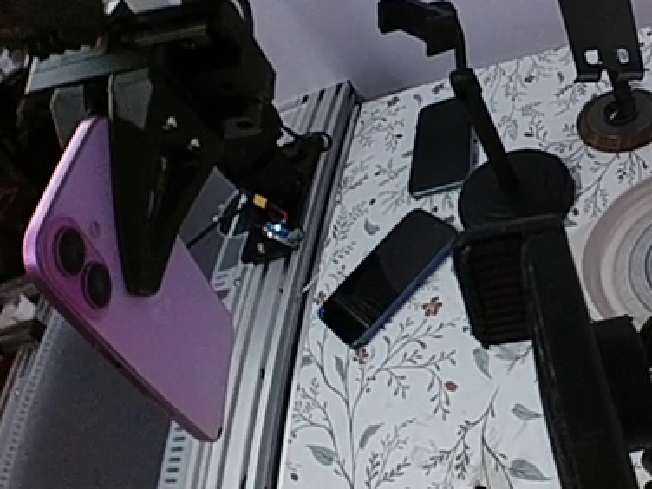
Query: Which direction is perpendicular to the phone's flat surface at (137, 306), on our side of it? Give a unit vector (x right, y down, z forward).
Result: x=0.96, y=-0.10, z=-0.25
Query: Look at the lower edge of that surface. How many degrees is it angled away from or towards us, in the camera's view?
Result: Towards by 7°
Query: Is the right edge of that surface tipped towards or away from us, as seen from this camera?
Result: Away
